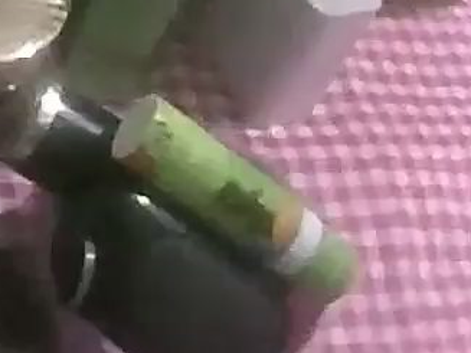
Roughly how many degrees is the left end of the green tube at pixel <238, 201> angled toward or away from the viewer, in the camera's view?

29° toward.

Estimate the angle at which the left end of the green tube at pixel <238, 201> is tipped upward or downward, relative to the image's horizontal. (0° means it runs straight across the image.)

35° up.

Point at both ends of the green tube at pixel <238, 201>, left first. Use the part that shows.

<120, 120> and <353, 285>

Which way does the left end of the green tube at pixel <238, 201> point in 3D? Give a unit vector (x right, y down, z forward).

(-0.74, -0.49, -0.46)

